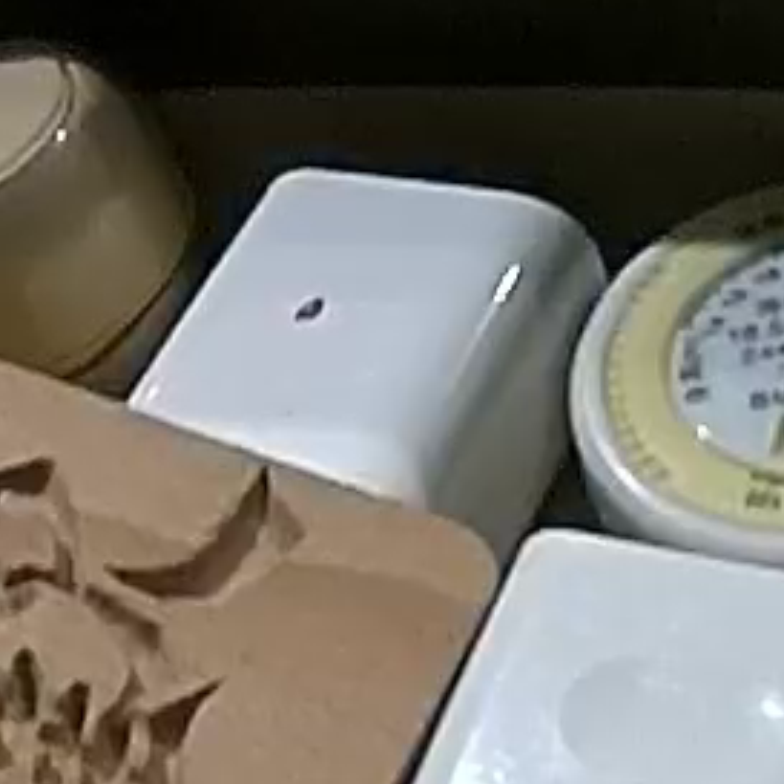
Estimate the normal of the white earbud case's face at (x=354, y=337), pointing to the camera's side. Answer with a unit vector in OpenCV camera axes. x=-0.27, y=-0.66, z=-0.70
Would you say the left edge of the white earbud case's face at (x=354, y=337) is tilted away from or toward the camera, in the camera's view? Away from the camera.
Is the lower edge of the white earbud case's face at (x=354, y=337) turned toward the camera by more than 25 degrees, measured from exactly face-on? Yes.
